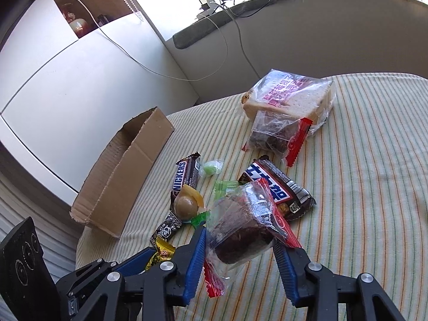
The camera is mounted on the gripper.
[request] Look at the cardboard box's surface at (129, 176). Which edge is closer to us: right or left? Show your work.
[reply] Normal (right, down, forward): [0.87, -0.04, -0.49]
Result: Left.
